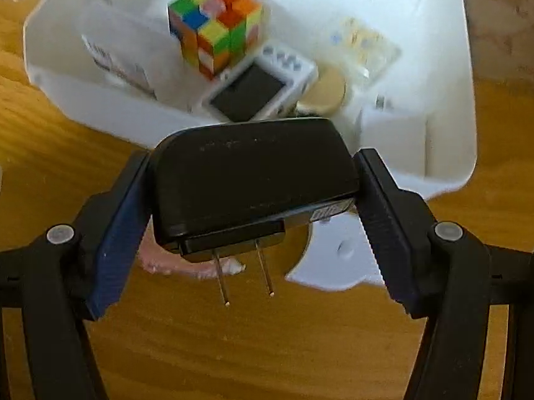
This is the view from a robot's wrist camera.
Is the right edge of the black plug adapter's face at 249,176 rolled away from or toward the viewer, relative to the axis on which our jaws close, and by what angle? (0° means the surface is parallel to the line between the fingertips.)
Toward the viewer by 1°
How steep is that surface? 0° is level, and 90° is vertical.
5°
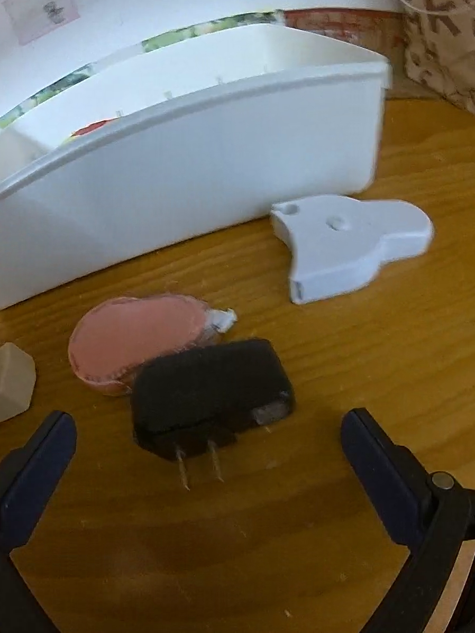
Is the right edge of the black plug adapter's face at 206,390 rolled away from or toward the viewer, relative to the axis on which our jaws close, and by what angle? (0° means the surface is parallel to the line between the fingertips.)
Toward the viewer by 16°
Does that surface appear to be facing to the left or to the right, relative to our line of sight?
To the left
